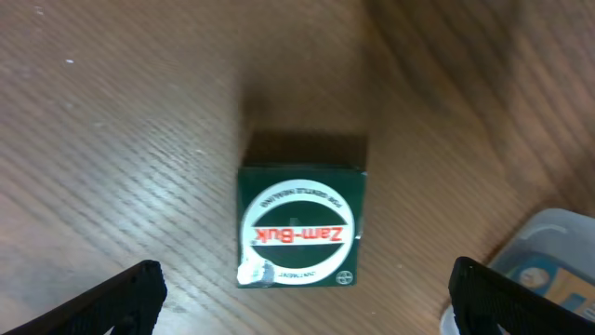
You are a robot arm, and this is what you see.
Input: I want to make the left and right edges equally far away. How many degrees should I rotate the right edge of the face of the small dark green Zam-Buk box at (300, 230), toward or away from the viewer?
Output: Turn it 6° toward the viewer
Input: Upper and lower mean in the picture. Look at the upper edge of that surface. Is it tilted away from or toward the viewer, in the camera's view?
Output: Toward the viewer
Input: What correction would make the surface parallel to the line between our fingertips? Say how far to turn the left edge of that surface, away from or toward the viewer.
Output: Turn it 6° away from the viewer
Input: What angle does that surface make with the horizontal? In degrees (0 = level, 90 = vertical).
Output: 3°
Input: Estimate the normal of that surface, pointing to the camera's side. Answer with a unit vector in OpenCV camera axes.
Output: (0.09, 0.14, -0.99)
